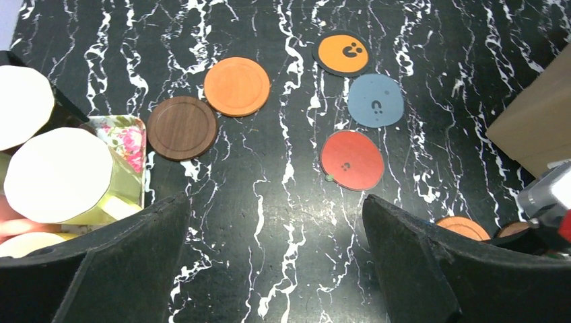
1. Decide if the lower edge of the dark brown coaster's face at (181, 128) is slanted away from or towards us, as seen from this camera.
Towards us.
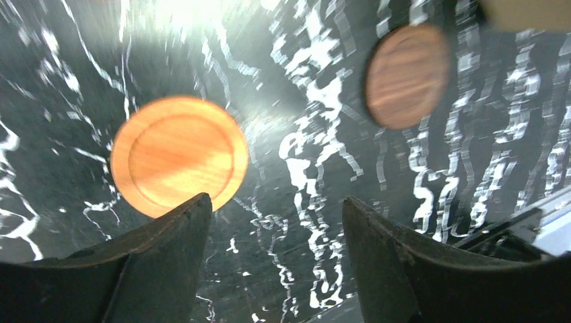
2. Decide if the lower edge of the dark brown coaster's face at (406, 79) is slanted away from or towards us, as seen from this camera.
Away from us.
